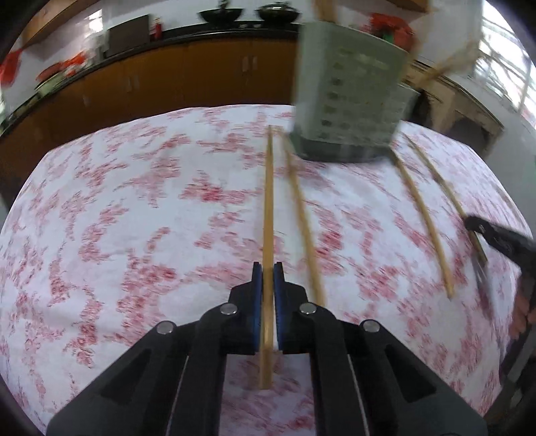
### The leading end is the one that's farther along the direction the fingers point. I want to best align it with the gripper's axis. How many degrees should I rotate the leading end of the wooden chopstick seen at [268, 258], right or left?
turn it 1 degree left

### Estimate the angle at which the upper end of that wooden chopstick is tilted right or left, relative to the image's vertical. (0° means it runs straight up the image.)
1 degree right

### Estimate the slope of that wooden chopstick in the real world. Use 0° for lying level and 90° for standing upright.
1 degree

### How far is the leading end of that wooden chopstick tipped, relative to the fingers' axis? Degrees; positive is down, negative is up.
-36

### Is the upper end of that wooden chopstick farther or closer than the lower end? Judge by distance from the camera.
farther

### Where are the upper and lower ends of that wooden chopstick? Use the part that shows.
[269, 125] and [266, 389]

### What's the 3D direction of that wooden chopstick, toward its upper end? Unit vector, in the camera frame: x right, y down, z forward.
x=0.01, y=-0.78, z=0.63

